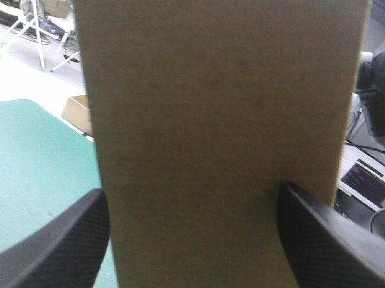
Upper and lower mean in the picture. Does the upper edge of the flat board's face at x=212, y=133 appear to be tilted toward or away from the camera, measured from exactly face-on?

toward

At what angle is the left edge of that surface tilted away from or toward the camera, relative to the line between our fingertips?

toward by 1°

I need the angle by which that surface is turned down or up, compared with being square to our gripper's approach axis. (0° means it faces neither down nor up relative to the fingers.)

up by 3°

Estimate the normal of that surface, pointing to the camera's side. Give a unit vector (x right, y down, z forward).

x=0.03, y=0.35, z=-0.94

